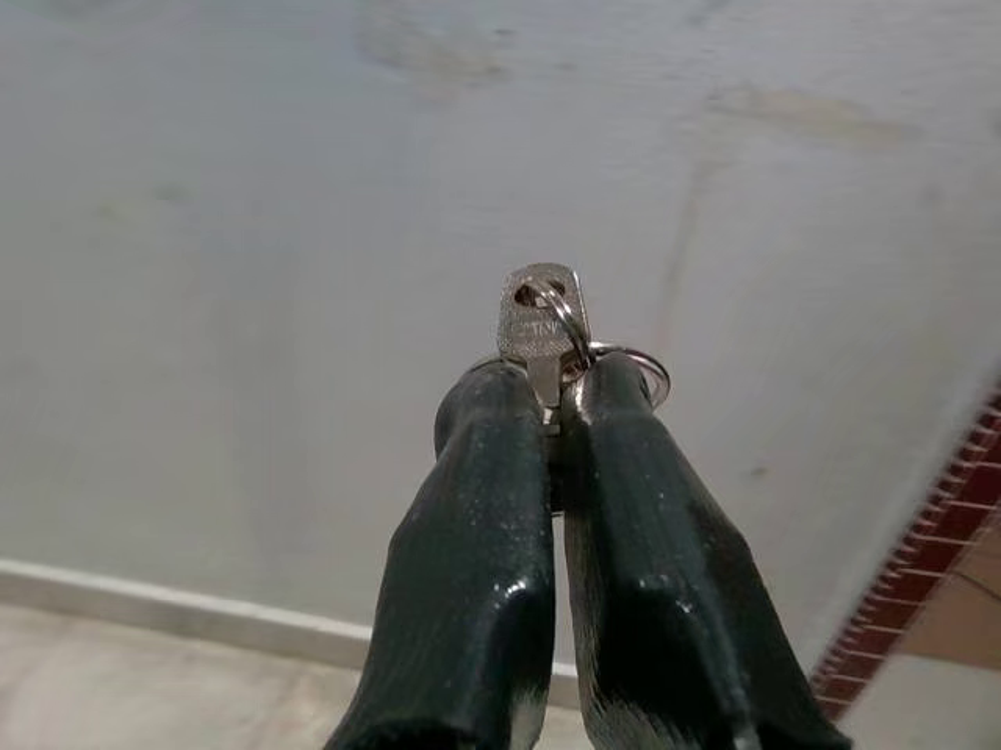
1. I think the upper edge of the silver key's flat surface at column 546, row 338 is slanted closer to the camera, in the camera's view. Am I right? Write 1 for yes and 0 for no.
0
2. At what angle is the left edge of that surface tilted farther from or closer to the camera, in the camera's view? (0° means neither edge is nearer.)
farther from the camera by 5 degrees
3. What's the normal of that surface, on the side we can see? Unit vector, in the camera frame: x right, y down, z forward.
(-0.14, -0.44, -0.89)
